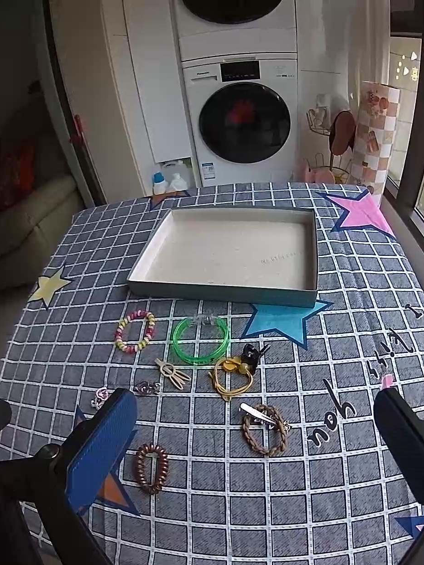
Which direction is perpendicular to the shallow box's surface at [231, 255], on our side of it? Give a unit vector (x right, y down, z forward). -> x=-0.18, y=-0.68, z=-0.71
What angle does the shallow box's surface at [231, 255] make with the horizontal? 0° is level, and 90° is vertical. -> 1 degree
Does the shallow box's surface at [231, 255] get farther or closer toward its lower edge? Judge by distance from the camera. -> closer
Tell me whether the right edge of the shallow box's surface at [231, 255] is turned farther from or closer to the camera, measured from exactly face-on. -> closer to the camera
